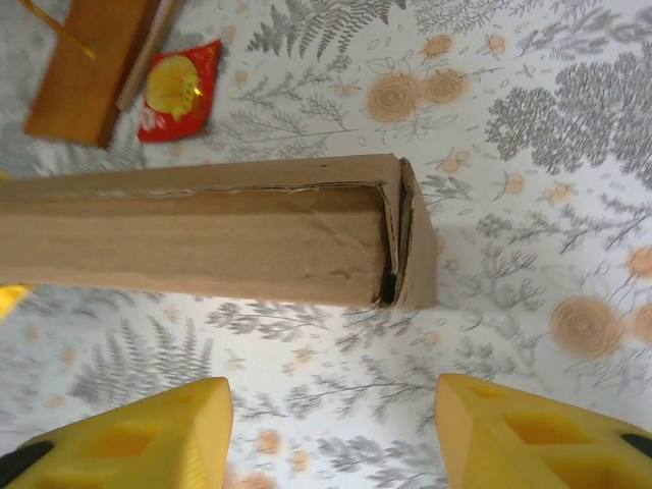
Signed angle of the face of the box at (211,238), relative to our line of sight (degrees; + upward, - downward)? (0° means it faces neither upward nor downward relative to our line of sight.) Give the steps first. Normal (right, down, forward): x=-0.37, y=0.09, z=-0.92
Result: -5
